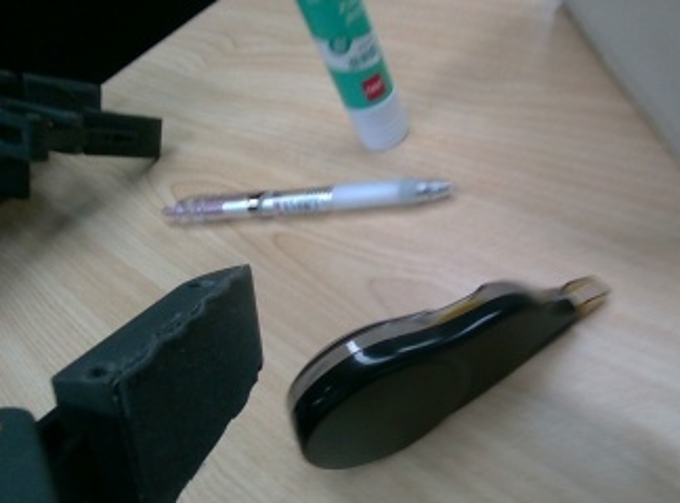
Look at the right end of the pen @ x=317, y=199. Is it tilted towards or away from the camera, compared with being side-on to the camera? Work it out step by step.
Ends: right x=450, y=189; left x=164, y=211
Axis, left to right (right, down, forward): [0.89, -0.04, -0.46]
Result: Towards.

